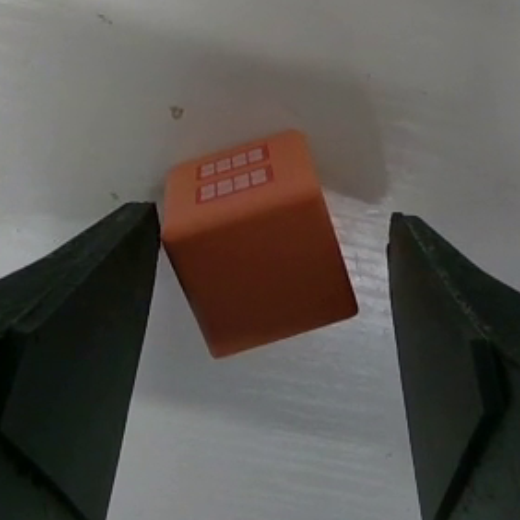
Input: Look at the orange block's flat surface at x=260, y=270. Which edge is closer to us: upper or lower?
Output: Upper
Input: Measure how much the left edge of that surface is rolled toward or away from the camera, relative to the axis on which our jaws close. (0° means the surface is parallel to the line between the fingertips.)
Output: Toward by 2 degrees
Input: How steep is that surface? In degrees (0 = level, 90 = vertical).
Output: 6 degrees
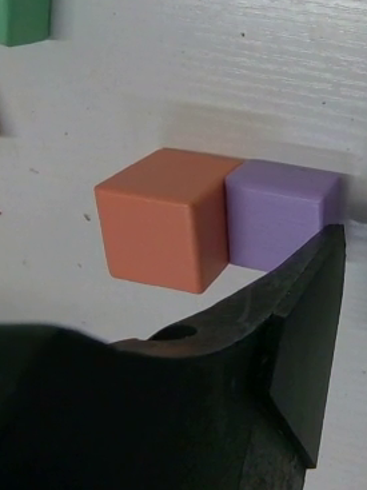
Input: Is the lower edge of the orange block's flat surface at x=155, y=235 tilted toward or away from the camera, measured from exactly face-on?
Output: Away
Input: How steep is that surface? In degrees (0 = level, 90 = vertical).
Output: 1 degree
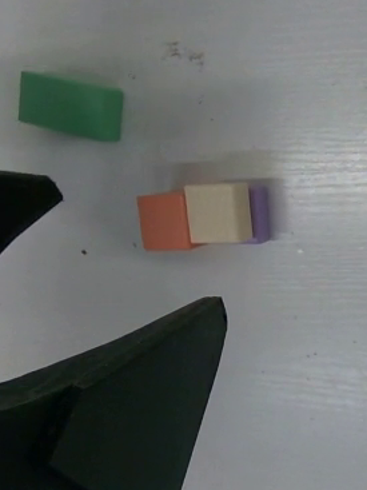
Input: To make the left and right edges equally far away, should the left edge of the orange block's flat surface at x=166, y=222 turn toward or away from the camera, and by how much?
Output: Turn it toward the camera by 37 degrees
